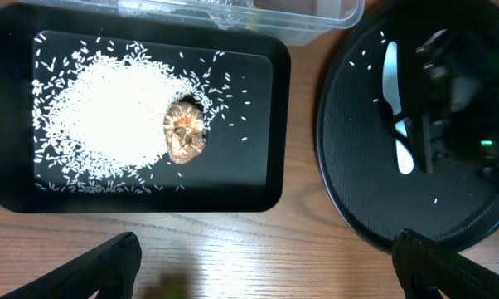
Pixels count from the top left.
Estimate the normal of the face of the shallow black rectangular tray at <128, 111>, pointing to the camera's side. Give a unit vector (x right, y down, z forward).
(0.15, 0.10, -0.98)
